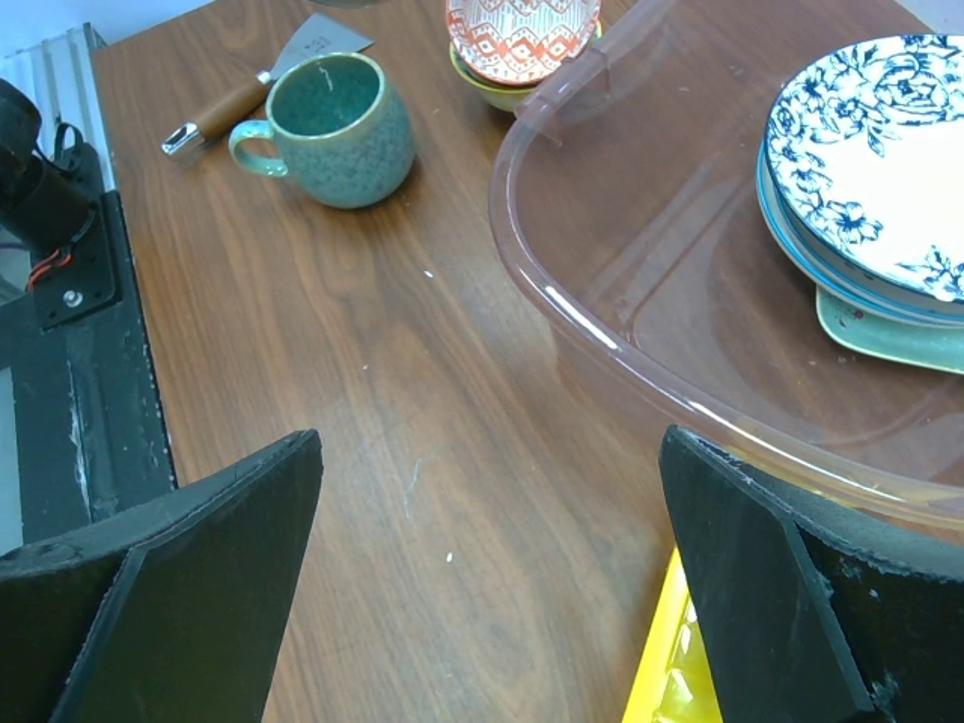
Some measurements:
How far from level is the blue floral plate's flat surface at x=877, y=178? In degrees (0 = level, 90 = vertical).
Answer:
3 degrees
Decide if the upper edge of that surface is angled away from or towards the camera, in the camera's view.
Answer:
away
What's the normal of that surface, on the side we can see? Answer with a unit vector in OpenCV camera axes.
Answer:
[-0.10, -0.45, -0.89]
